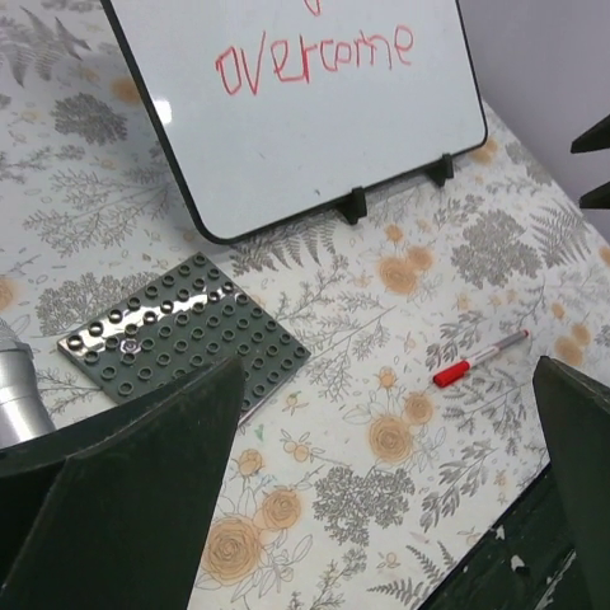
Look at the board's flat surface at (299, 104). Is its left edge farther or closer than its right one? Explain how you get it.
Normal (right, down, forward): [0.55, 0.02, -0.84]
Result: Closer
